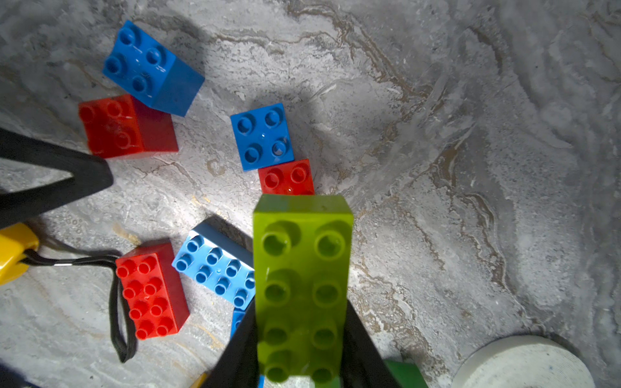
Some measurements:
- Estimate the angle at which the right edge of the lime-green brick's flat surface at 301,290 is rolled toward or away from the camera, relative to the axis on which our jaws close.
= 0°.
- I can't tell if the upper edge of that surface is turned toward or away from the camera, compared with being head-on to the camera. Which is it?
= Toward the camera.
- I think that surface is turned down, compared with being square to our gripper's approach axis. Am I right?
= No.
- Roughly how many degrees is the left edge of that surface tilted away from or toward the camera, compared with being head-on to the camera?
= 0°.
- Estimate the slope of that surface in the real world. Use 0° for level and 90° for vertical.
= 3°.
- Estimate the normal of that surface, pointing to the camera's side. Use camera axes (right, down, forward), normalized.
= [0.04, 0.23, -0.97]
